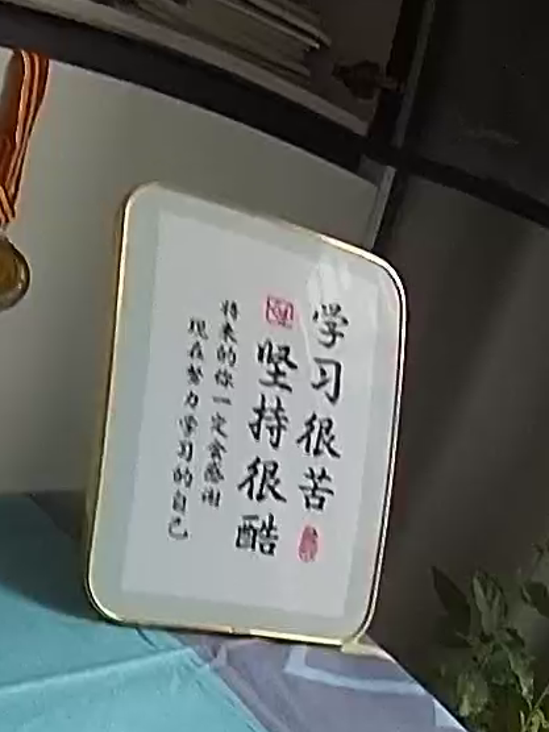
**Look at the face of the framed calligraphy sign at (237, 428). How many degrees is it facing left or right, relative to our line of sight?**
31 deg right

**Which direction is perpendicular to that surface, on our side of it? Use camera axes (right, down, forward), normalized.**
(0.55, -0.11, -0.83)

